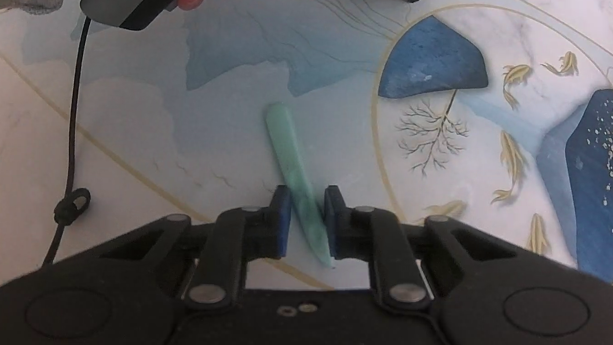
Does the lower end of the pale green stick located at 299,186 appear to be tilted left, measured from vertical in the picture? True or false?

False

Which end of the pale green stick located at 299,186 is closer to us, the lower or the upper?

Lower

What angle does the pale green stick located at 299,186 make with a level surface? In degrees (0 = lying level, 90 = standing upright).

1°

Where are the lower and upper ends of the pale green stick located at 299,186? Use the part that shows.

326,268 and 272,103

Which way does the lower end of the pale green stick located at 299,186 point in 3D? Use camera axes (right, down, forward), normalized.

[0.30, 0.90, -0.33]

